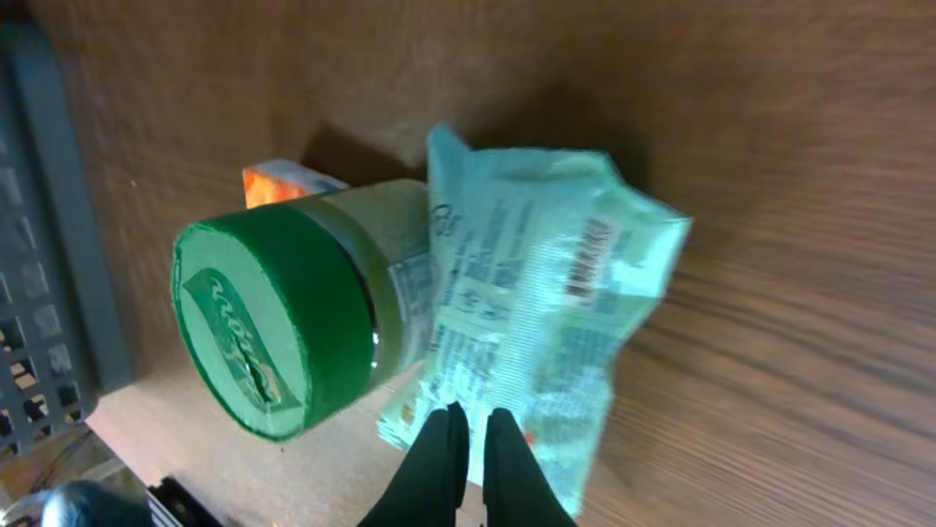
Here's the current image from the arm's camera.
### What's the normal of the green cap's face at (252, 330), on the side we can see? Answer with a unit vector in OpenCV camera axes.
x=-0.53, y=0.27, z=-0.81

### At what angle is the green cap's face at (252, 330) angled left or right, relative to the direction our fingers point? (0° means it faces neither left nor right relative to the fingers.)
32 deg left.

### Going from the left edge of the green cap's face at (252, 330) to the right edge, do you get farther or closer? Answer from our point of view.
Closer.

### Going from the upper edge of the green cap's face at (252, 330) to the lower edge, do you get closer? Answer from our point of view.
No.

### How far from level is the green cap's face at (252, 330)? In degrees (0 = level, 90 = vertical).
2 deg.

